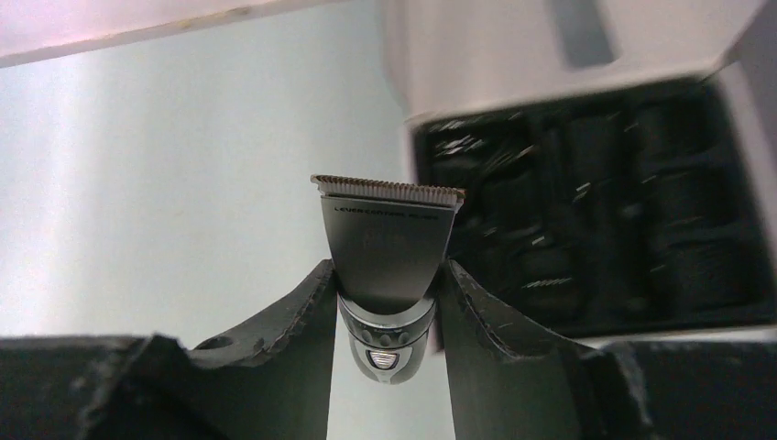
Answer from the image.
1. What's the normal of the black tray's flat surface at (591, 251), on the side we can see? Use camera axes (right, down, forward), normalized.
[-0.25, -0.21, -0.95]
